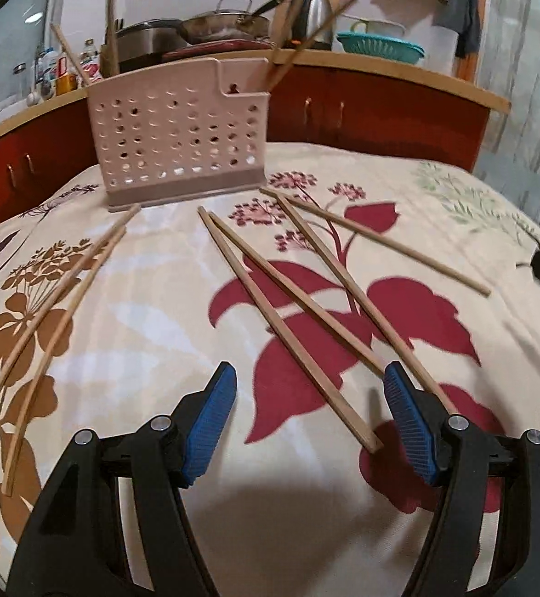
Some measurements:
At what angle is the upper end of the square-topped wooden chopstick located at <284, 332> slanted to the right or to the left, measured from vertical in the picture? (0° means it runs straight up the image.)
36° left
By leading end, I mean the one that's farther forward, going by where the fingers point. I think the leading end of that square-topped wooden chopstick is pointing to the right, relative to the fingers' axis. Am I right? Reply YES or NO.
NO
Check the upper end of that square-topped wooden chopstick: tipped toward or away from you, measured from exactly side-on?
Away
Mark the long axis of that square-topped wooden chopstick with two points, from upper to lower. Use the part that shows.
<198, 208> and <377, 451>
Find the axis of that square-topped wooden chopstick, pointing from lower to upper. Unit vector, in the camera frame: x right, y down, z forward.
(-0.48, -0.63, 0.61)
